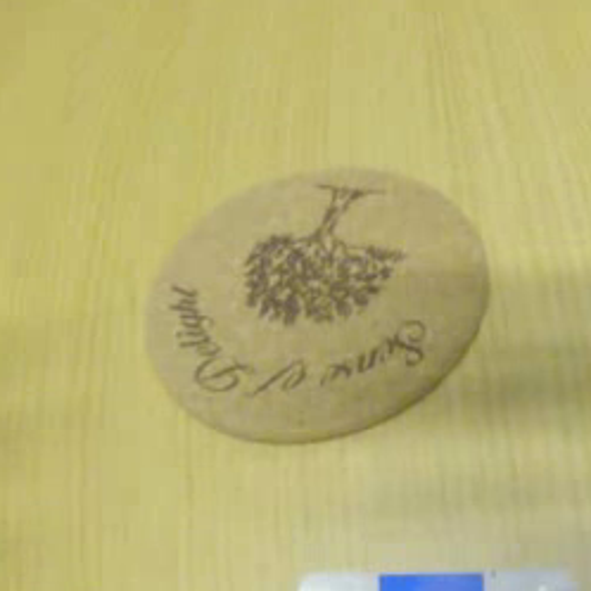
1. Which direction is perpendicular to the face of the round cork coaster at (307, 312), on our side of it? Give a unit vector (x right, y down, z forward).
(-0.29, -0.53, -0.80)
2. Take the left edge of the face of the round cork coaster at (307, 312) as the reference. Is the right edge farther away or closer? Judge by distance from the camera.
Closer.
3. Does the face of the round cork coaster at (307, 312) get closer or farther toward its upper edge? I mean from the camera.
Farther.
